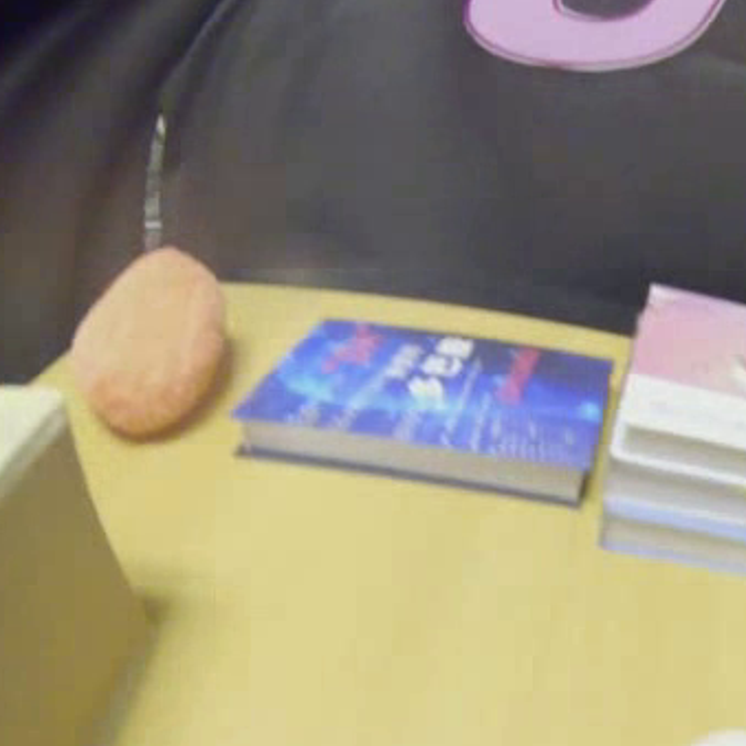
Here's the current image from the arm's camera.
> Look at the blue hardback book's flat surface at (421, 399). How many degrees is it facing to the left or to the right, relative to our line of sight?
To the right by 4 degrees
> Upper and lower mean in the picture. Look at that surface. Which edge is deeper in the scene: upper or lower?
The upper edge
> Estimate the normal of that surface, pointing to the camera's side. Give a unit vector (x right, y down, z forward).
(0.00, -0.85, -0.52)
